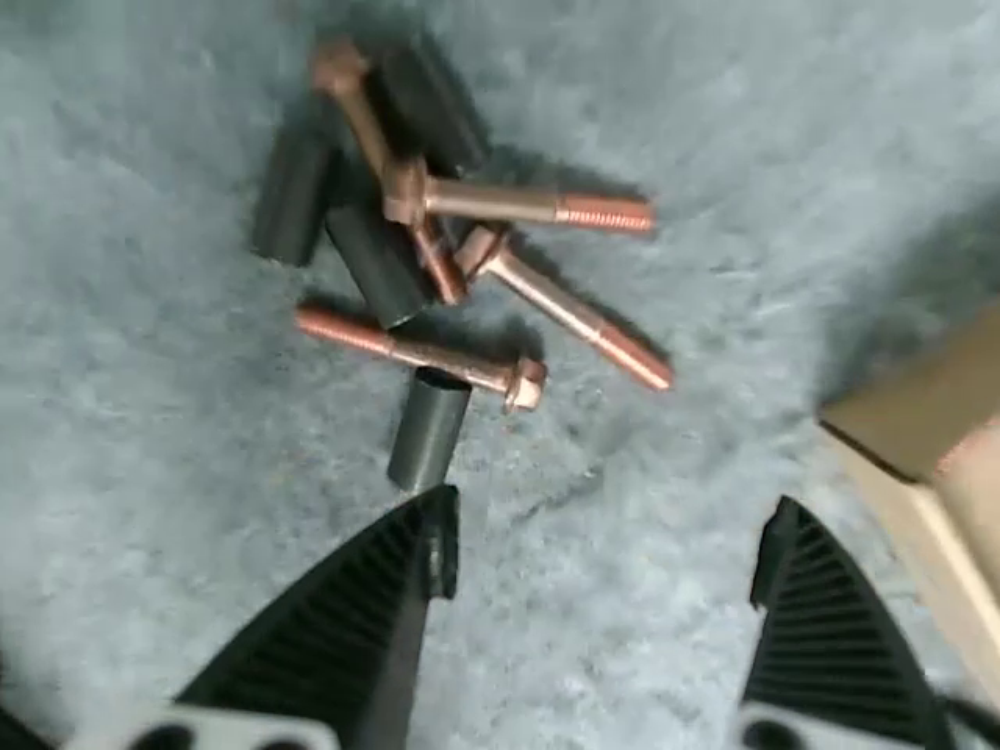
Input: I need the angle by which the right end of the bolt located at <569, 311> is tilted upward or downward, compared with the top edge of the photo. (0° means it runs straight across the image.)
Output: downward by 36 degrees
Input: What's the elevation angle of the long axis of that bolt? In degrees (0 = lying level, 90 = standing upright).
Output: 6 degrees
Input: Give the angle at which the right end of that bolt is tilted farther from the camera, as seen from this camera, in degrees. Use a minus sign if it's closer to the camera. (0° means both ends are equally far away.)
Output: 15
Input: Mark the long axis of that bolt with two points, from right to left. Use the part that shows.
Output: <671, 384> and <467, 237>
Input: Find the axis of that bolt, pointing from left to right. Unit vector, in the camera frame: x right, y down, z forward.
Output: x=0.81, y=0.54, z=0.22
